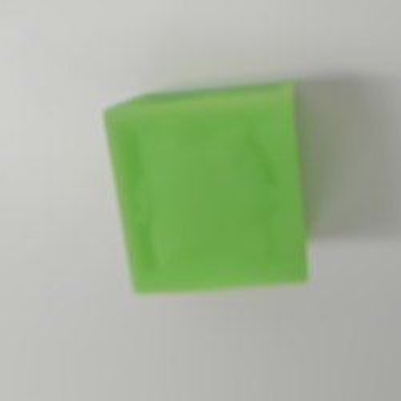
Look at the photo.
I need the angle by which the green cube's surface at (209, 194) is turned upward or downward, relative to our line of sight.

11° down

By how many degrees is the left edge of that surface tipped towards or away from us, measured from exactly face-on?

4° away

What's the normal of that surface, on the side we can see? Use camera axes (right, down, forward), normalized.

[-0.09, 0.19, -0.98]

